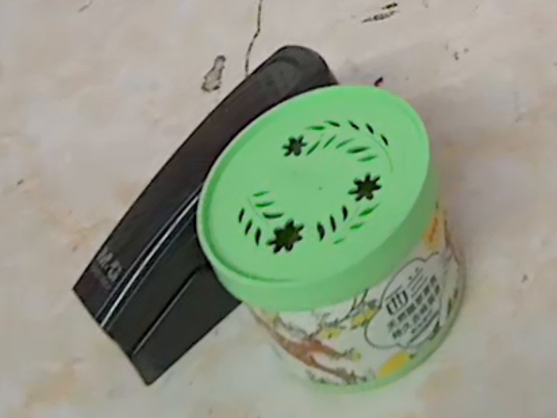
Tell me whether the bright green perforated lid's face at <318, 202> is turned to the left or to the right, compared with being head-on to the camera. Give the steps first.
Normal (right, down, forward): x=-0.38, y=-0.62, z=-0.69
Result: to the left
